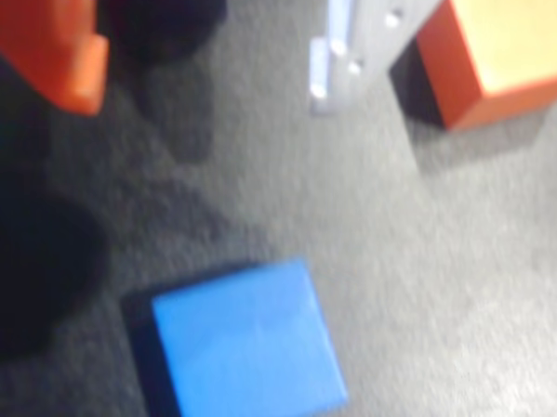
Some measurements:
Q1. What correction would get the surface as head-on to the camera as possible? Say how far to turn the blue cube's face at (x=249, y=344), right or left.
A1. 0 degrees.

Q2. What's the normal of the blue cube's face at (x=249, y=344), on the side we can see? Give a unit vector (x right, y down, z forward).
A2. [0.04, -0.18, -0.98]

